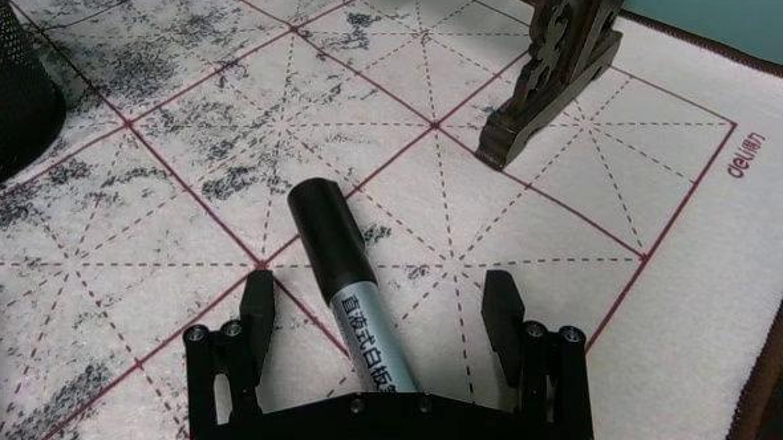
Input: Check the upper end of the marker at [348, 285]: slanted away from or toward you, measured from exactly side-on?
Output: away
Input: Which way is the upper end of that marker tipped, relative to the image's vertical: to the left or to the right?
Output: left
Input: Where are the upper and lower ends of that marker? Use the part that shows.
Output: [306, 180] and [395, 402]
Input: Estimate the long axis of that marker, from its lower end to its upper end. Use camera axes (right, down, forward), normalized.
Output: [-0.40, -0.79, 0.48]
